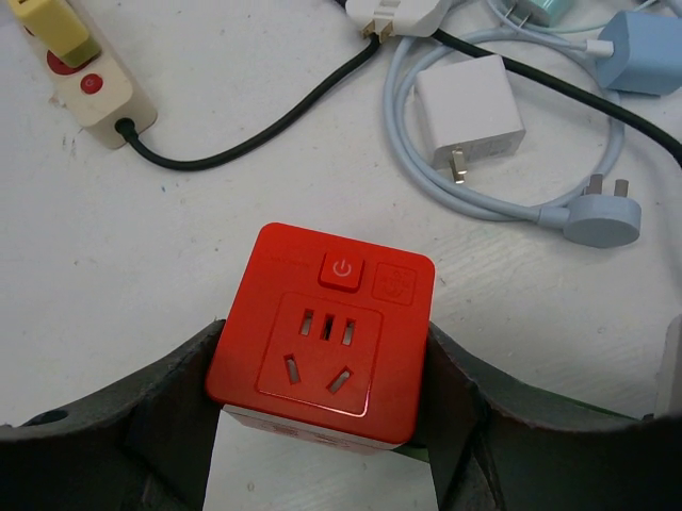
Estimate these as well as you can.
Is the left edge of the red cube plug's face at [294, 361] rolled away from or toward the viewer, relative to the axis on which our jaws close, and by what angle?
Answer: toward by 1 degree
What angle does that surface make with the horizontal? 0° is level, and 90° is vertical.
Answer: 11 degrees
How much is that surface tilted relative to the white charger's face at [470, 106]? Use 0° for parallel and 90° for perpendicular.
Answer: 12 degrees
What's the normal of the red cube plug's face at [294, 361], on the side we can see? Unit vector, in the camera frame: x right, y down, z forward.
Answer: (0.02, -0.38, -0.93)
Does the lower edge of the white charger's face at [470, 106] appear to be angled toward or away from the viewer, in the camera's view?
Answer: toward
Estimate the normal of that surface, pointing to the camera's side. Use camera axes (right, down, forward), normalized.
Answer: (-0.15, -0.25, -0.96)
